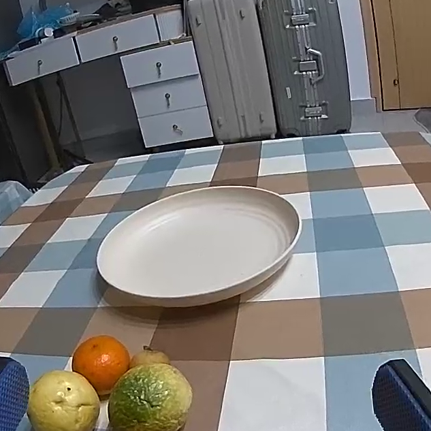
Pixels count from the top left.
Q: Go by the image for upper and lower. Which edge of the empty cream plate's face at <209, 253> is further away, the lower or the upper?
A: upper
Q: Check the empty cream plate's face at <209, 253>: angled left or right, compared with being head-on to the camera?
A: left
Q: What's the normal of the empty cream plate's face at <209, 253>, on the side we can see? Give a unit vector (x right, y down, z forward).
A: [-0.18, -0.85, -0.49]
